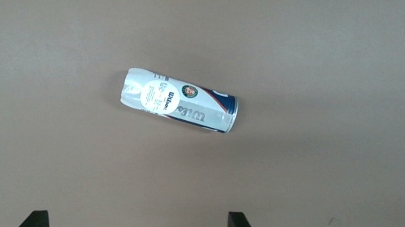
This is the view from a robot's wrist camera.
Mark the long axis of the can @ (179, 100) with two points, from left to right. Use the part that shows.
(124, 81) and (235, 119)
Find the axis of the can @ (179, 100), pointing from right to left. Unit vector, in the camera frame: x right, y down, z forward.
[-0.93, -0.32, -0.20]
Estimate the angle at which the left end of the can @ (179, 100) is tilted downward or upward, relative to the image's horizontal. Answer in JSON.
{"direction": "up", "degrees": 19}
